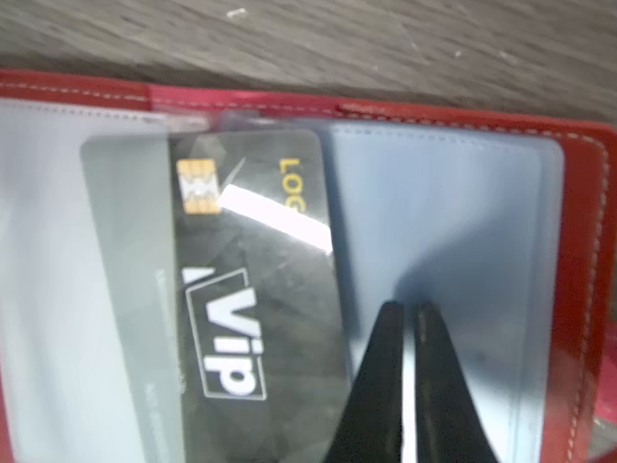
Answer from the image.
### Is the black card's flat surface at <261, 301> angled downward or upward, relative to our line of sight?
down

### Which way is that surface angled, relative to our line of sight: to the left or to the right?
left

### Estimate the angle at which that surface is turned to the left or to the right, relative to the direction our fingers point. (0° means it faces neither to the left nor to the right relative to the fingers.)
8° left

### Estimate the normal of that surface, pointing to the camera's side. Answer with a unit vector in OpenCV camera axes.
(-0.34, 0.41, -0.84)

